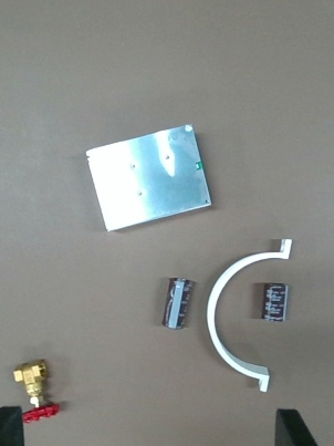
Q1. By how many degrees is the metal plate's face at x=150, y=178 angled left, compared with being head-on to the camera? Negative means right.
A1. 2

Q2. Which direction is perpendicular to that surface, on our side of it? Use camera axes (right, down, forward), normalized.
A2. x=-0.01, y=0.02, z=-1.00

